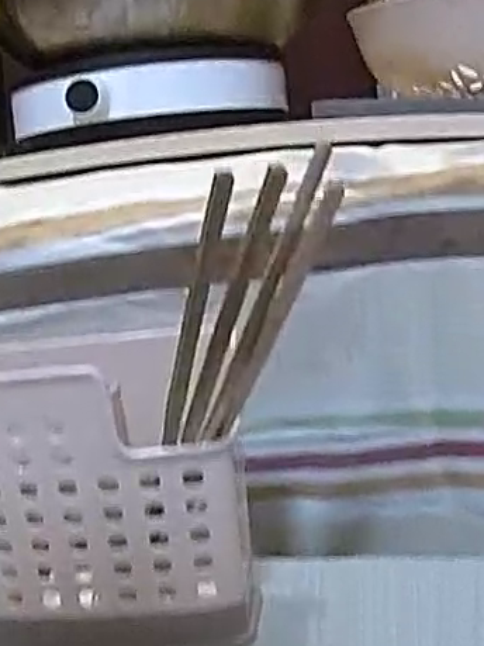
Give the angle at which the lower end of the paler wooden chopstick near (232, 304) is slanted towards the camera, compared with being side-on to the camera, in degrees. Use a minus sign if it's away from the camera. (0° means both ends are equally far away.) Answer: -38
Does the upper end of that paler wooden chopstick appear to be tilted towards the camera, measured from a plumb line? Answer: yes
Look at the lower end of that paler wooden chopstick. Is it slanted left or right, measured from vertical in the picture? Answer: left
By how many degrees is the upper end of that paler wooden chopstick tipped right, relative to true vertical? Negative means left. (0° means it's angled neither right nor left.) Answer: 22
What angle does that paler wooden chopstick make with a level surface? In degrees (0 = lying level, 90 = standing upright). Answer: 55°
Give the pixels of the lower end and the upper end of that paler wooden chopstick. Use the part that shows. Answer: (184, 443) and (281, 165)
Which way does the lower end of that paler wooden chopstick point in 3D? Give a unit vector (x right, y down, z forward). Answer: (-0.27, 0.75, 0.61)
